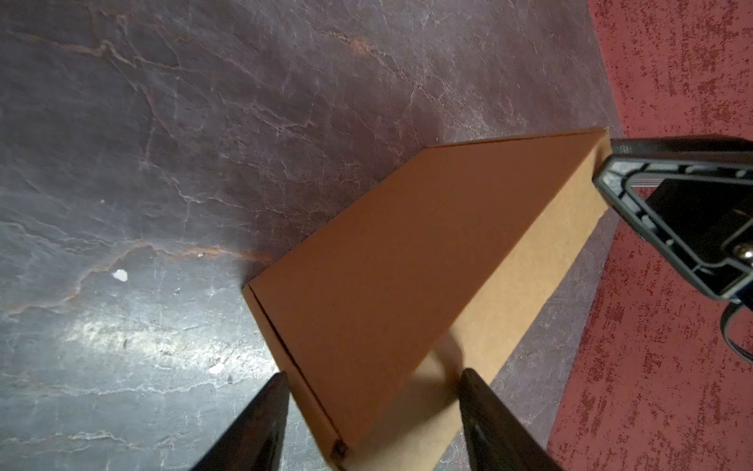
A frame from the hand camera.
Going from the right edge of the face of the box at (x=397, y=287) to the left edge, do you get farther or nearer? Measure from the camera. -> farther
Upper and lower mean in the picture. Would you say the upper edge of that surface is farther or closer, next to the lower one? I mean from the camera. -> farther
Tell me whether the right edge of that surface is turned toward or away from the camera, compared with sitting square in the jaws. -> toward
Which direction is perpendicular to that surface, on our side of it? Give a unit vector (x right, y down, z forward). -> (-0.38, -0.79, -0.47)
